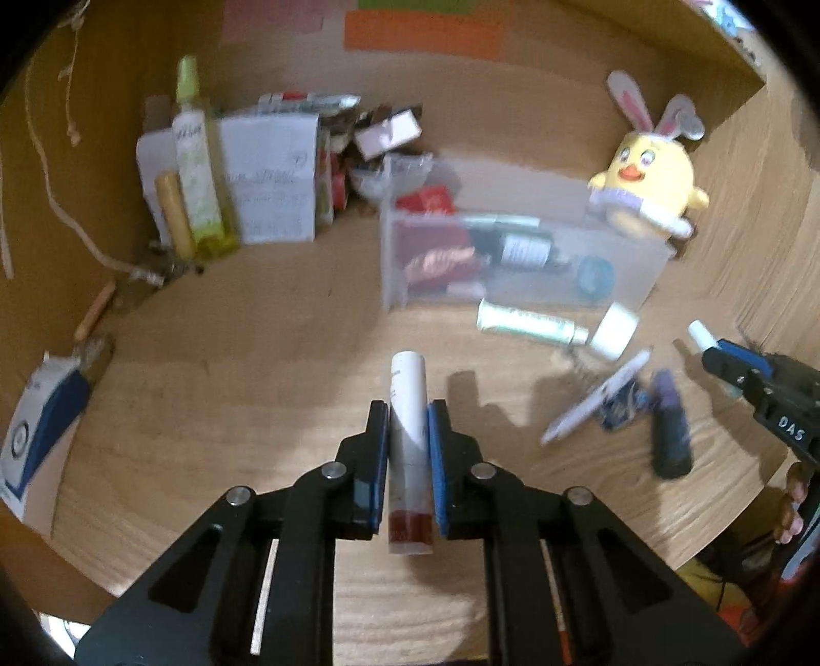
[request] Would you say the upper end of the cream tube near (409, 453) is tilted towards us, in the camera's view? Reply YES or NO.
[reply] NO
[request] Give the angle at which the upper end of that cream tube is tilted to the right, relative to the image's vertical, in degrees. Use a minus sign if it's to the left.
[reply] -3
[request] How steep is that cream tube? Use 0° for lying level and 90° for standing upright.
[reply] 2°
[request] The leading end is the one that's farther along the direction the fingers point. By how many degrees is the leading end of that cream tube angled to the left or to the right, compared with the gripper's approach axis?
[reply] Left by 2°
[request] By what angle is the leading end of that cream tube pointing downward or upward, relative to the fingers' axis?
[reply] Up by 31°
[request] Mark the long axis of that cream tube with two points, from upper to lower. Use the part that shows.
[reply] (405, 351) and (414, 554)
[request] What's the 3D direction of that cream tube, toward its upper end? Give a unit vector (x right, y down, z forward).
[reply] (-0.04, -0.73, 0.68)
